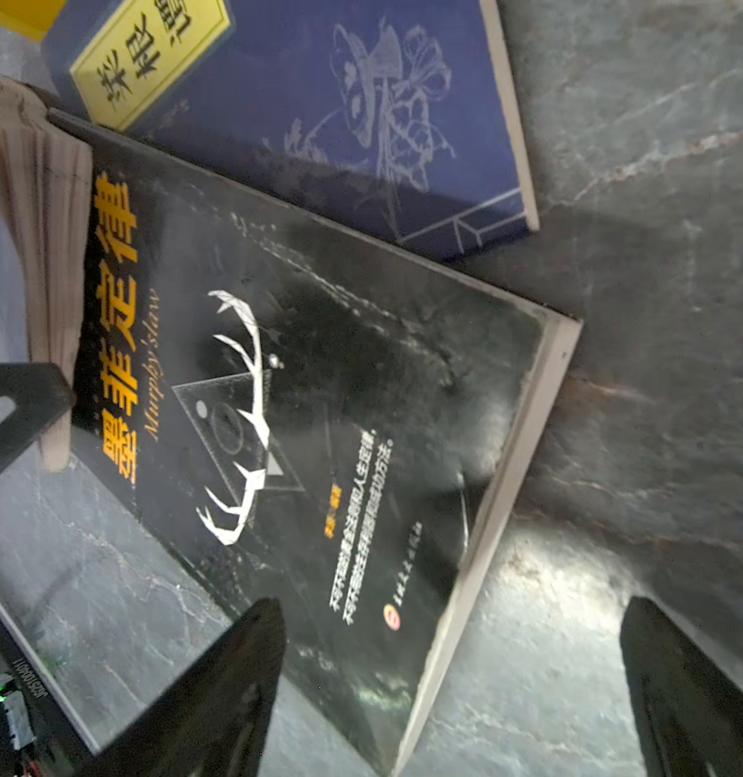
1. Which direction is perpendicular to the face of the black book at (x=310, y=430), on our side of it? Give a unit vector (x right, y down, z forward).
x=-0.63, y=0.19, z=-0.75
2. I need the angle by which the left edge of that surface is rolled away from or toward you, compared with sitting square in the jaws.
Away by 30 deg
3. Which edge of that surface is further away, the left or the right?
Left
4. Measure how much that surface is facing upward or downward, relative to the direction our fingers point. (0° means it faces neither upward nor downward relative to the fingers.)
Up by 16 deg
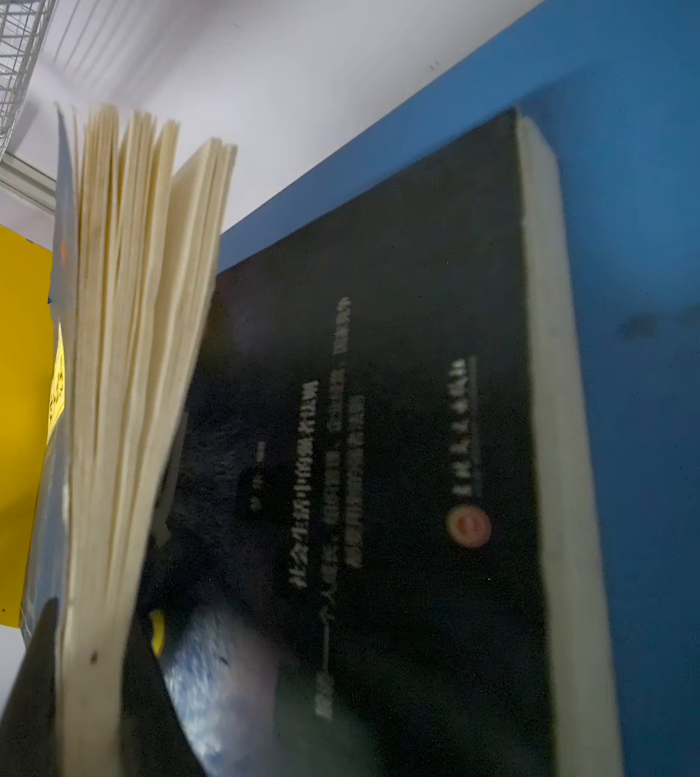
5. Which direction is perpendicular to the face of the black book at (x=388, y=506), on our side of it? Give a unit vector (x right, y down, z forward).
x=-0.58, y=-0.33, z=-0.74
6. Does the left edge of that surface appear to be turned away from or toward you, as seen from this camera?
Away
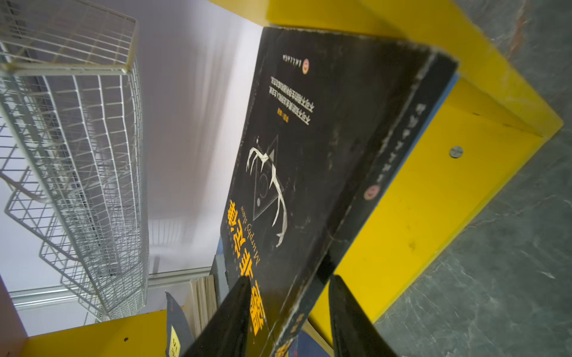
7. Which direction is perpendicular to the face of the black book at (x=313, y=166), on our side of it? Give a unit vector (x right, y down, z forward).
x=-0.87, y=-0.06, z=-0.49
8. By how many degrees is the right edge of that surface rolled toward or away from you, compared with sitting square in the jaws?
Toward by 60 deg
